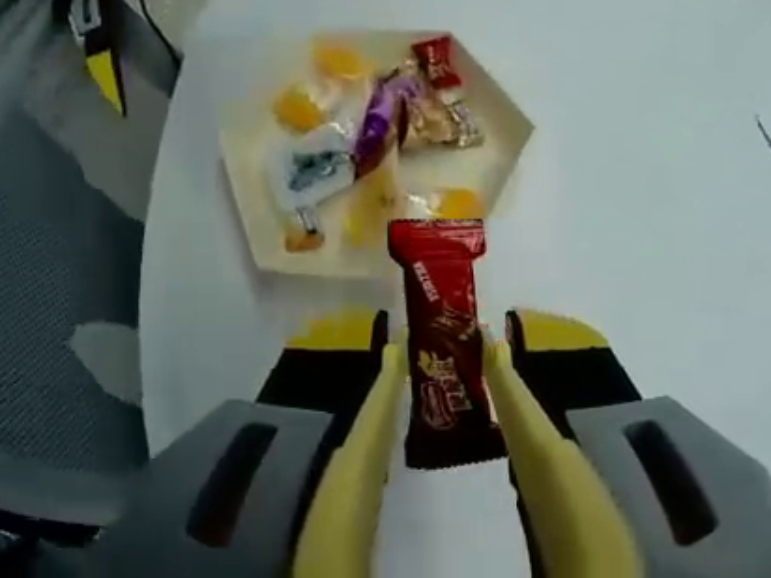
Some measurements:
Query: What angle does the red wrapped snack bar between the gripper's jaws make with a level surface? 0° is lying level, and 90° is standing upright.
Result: 1 degree
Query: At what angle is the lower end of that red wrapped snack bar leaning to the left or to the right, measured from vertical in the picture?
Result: 7 degrees right
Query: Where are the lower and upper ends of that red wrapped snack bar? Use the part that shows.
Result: <458, 467> and <428, 218>
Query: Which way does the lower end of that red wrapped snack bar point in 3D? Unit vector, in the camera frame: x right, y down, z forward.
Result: (0.05, 0.98, -0.21)
